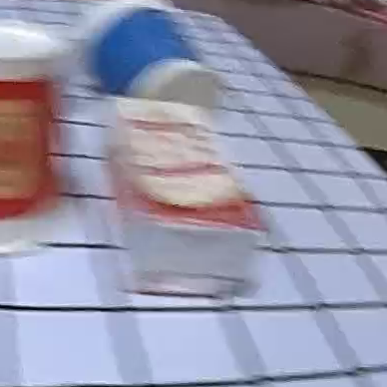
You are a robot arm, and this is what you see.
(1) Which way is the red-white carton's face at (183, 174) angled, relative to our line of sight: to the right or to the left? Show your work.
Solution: Normal (right, down, forward): (0.22, -0.83, -0.51)
Result: right
